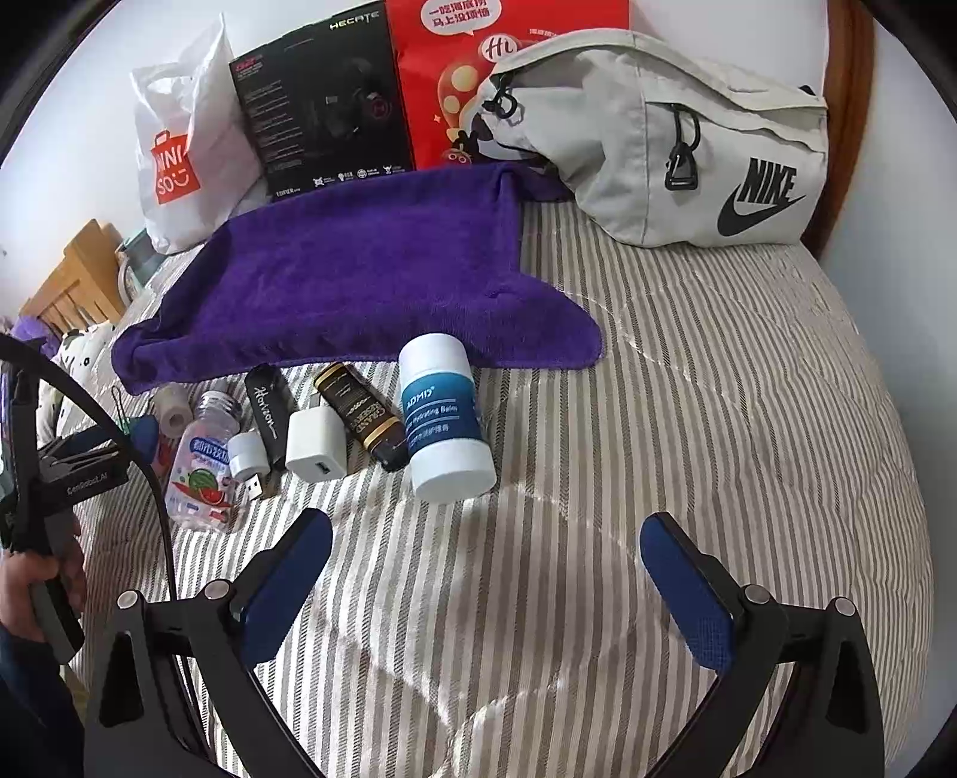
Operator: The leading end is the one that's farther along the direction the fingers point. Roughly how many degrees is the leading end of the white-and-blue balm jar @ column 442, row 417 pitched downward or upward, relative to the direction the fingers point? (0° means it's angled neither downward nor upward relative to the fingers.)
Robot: 44° upward
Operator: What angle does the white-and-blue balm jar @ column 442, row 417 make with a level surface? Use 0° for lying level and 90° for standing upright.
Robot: 2°
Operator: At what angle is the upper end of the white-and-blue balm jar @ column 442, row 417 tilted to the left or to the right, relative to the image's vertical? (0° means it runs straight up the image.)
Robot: 10° to the left
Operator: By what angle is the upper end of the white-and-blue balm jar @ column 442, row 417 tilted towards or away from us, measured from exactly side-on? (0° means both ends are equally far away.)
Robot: 32° away from us
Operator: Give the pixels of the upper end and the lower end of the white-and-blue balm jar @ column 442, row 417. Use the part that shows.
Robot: column 427, row 333 and column 458, row 501
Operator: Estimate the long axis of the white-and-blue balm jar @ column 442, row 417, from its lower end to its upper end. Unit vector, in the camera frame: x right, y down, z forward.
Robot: (-0.21, -0.81, 0.55)
